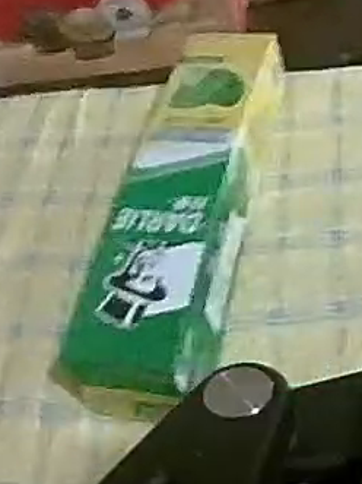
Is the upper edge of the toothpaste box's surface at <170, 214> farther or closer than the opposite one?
farther

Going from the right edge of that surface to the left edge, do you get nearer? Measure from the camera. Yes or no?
no

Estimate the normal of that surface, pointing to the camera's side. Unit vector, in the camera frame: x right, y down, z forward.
[-0.28, -0.67, -0.69]

